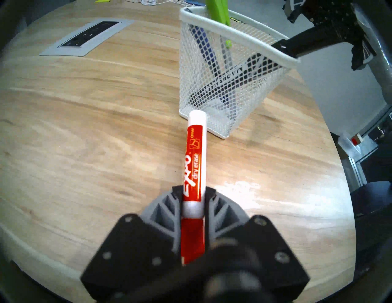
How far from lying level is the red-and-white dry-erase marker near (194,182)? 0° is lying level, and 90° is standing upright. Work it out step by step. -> Ends: upper (197,110); lower (191,264)
Axis, lower to upper (right, down, forward): [0.04, -0.93, 0.36]
Up: [0.24, -0.53, -0.82]
Result: 12°
